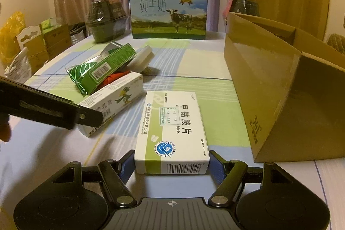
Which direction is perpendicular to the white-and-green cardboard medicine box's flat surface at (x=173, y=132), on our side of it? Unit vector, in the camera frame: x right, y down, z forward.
(0.02, -0.76, -0.65)
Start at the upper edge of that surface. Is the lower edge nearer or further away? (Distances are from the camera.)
nearer
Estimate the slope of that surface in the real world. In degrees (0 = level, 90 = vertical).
2 deg
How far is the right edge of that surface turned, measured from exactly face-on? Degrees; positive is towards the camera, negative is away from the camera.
-2
